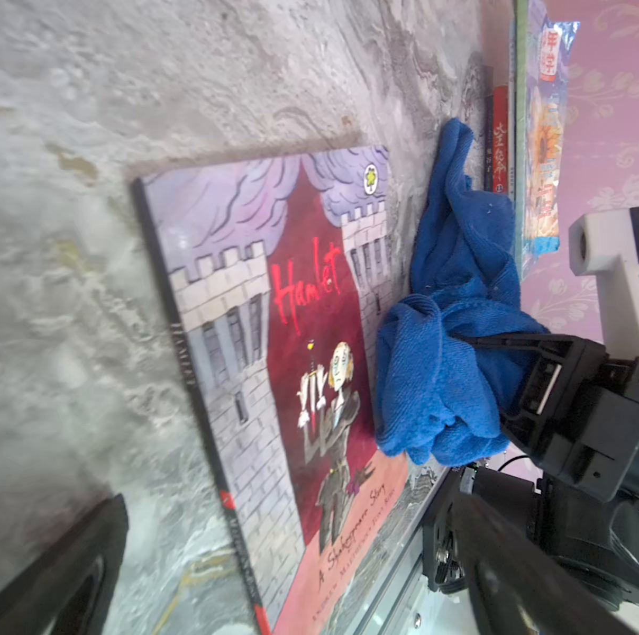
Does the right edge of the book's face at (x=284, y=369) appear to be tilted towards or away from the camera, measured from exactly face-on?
Away.
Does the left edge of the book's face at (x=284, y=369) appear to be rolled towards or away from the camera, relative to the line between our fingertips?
Towards.
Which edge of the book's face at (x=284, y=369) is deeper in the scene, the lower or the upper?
Lower.
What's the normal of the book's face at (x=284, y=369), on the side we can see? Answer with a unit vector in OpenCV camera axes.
(0.82, 0.07, -0.57)
